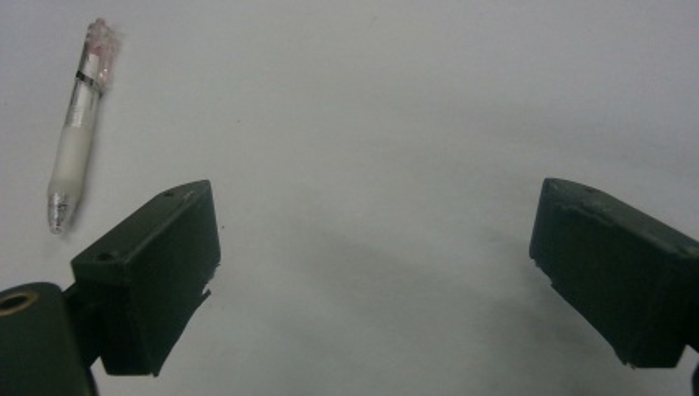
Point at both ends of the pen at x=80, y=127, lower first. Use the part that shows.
x=54, y=233 and x=106, y=21
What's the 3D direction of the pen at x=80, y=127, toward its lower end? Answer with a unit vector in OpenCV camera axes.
[0.22, 0.82, -0.52]
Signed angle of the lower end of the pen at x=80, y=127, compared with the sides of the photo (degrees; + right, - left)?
-14
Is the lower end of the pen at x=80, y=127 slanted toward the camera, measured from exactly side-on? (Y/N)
Y
